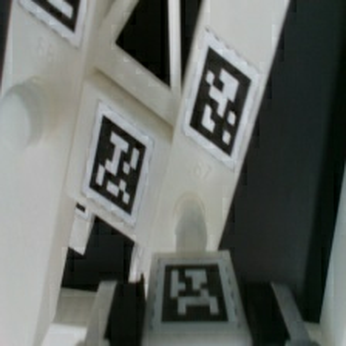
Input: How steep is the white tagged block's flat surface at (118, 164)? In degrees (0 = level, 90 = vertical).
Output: 3°.
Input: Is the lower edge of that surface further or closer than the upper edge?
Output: Further.
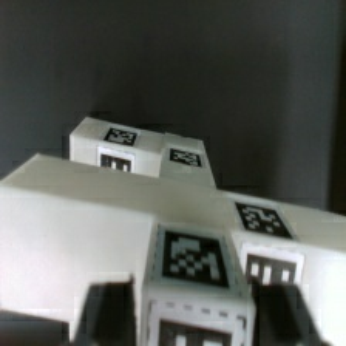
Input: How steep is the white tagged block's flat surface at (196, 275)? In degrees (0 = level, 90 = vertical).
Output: 89°.
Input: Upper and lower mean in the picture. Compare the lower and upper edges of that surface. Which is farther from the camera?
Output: Upper.
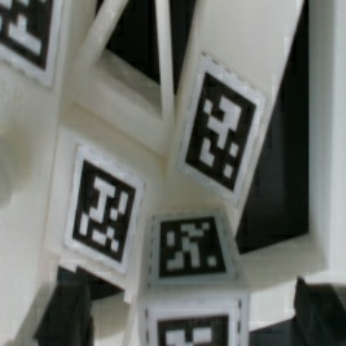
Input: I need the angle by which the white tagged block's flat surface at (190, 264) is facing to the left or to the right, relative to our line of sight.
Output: 0°.
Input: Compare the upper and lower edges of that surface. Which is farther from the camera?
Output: Upper.
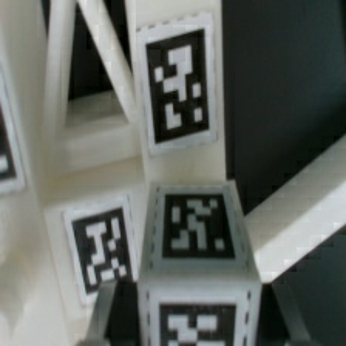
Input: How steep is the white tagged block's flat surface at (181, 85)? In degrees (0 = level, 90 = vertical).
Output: 2°.
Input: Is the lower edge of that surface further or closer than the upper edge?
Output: Further.
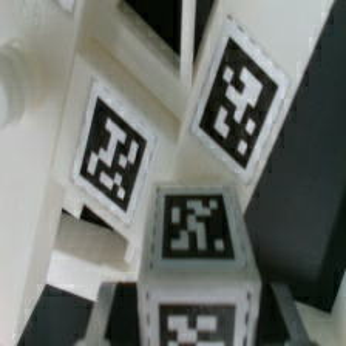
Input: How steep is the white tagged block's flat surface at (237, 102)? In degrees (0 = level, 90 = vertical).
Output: 3°.
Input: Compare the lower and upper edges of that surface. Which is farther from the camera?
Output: Lower.
